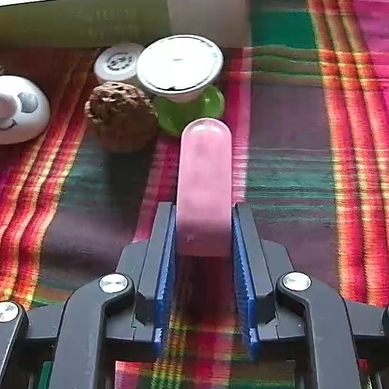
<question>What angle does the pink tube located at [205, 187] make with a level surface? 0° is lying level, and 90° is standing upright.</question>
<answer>13 degrees</answer>
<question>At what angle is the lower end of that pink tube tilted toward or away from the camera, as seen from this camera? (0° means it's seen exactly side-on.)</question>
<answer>16 degrees toward the camera</answer>
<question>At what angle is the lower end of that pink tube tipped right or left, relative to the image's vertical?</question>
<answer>3 degrees left</answer>
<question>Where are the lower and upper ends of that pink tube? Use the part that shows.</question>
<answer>[201, 256] and [209, 118]</answer>
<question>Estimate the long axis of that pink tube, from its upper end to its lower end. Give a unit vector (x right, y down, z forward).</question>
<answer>x=-0.06, y=0.97, z=-0.24</answer>
